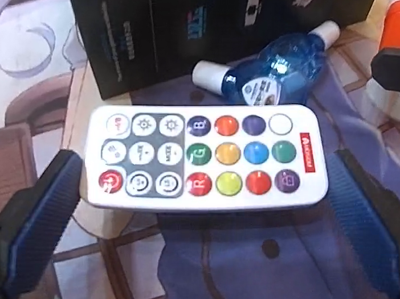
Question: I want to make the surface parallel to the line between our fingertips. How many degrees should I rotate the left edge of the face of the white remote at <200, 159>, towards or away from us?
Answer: 0°

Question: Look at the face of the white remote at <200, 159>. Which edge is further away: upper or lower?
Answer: The upper edge

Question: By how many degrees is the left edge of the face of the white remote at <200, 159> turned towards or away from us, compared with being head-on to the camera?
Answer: 0°

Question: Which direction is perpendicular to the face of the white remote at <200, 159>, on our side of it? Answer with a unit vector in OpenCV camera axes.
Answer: x=0.00, y=-0.37, z=-0.93

